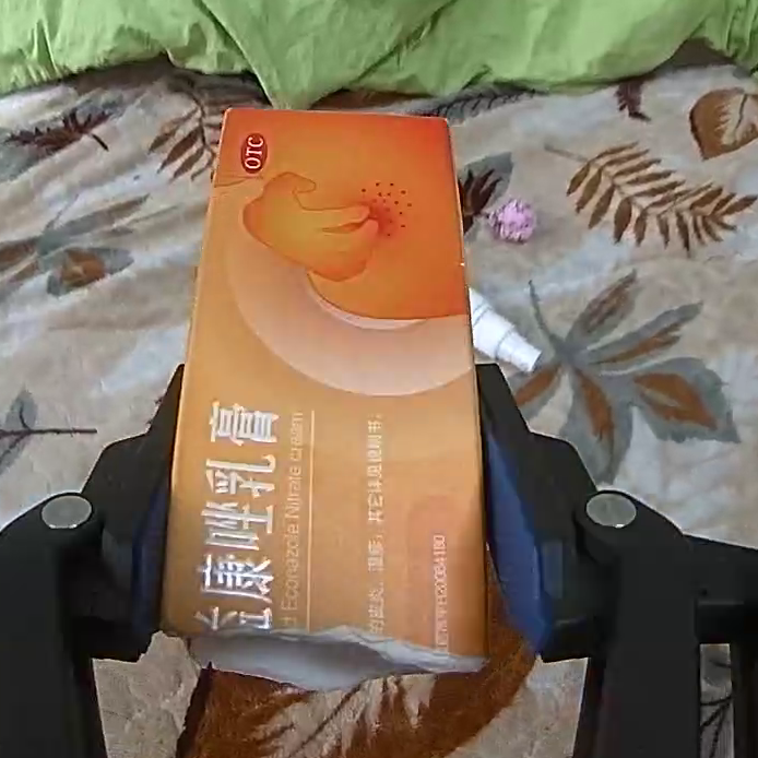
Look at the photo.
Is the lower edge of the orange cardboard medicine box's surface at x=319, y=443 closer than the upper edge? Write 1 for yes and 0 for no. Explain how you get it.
Normal (right, down, forward): (0.16, -0.39, -0.91)
Result: 1
